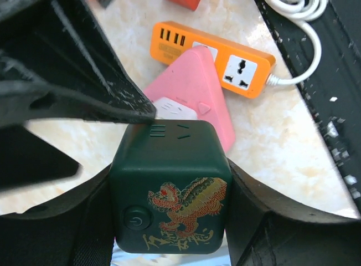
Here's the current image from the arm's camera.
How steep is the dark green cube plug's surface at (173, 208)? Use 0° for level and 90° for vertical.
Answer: 28 degrees
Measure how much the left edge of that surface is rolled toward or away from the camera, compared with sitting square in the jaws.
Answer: 1 degree away from the camera
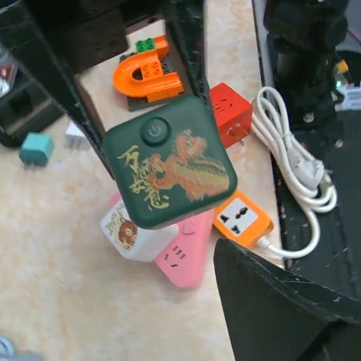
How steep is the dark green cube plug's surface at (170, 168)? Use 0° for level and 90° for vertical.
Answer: 24 degrees
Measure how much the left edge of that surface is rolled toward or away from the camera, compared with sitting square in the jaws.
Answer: 12 degrees away from the camera
